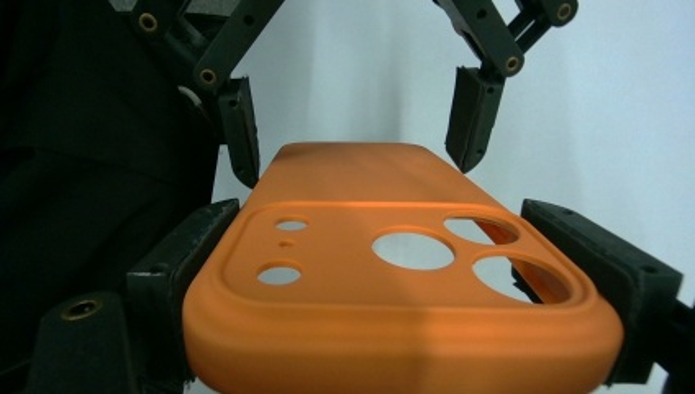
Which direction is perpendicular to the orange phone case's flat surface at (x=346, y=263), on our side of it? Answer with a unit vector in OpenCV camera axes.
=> (0.04, -0.90, -0.44)
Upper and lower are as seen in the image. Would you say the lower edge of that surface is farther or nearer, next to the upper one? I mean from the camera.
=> nearer
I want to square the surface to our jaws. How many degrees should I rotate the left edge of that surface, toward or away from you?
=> turn it away from me by 2 deg
